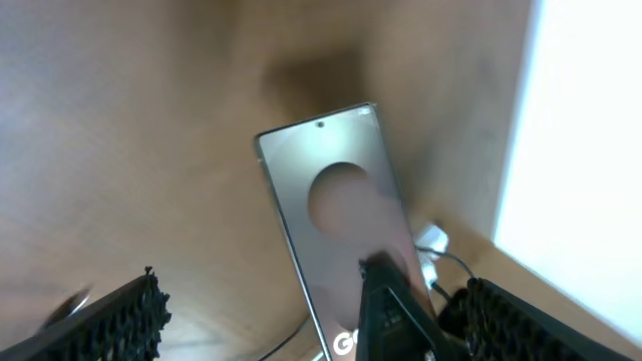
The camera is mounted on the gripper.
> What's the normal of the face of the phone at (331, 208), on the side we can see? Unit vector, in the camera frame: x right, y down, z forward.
x=0.23, y=0.12, z=-0.97
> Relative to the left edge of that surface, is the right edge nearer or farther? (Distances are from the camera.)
farther
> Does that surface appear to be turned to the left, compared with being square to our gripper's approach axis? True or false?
false
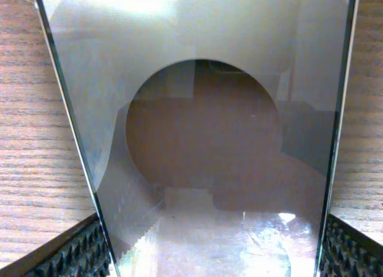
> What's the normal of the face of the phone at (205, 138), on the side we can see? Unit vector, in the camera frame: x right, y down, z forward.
x=-0.13, y=0.37, z=-0.92
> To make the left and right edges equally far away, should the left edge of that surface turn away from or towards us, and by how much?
turn it towards us by 5 degrees
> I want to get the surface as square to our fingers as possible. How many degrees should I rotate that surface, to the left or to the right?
turn it to the right by 1 degree
